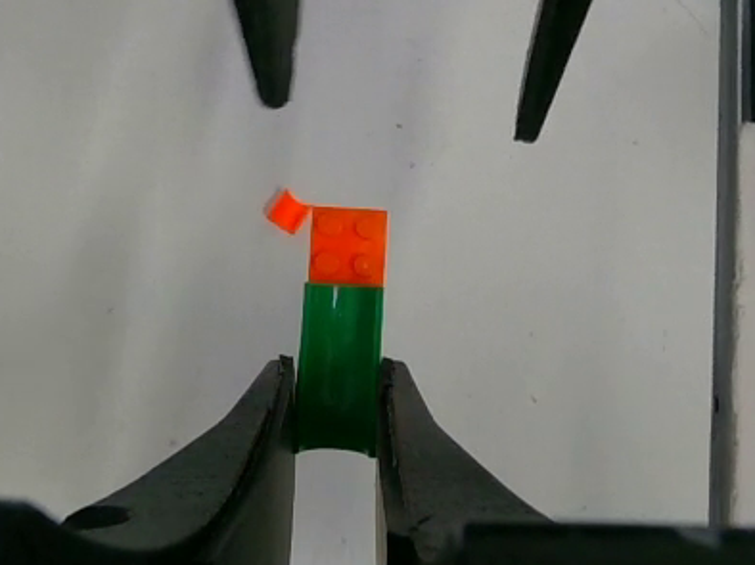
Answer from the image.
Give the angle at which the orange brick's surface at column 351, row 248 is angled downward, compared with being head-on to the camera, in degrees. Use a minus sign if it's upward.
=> -21
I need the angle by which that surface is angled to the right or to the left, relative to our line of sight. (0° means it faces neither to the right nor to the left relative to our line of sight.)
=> 2 degrees to the right
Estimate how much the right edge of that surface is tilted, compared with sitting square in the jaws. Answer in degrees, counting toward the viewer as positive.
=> -3
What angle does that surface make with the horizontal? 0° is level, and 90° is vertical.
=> 15 degrees
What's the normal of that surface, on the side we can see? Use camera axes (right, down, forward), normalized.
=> (0.06, -0.32, -0.94)
